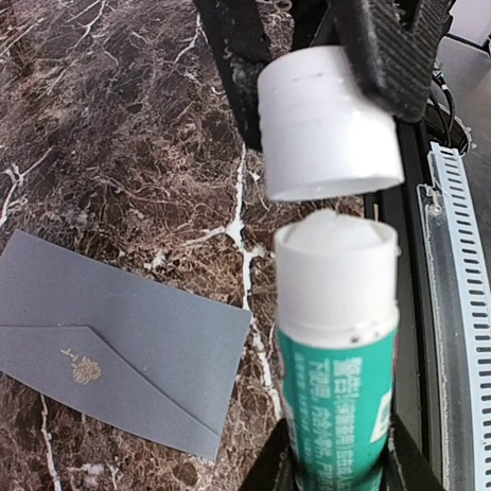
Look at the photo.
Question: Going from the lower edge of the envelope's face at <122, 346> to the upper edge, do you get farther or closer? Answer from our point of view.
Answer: farther

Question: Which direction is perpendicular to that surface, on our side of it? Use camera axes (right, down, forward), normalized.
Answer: (0.06, -0.46, -0.89)

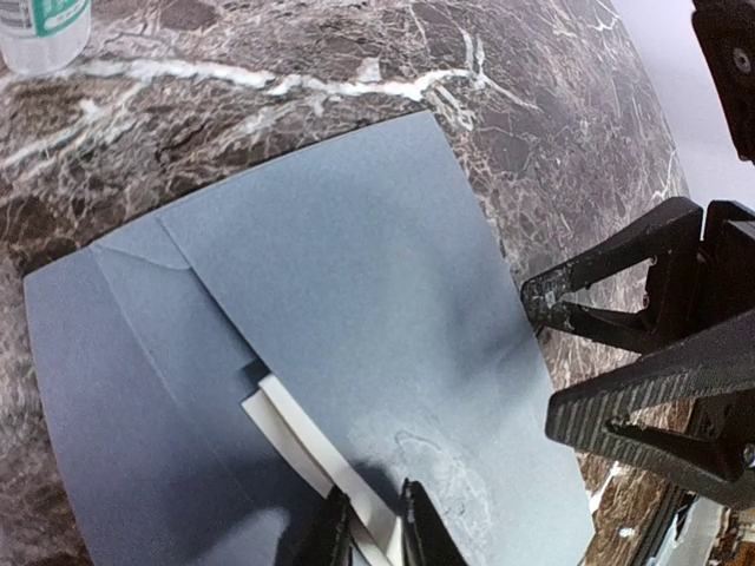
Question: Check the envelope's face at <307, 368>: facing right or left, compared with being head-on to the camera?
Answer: right

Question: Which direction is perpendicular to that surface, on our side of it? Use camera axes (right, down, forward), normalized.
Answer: (0.56, -0.13, -0.82)

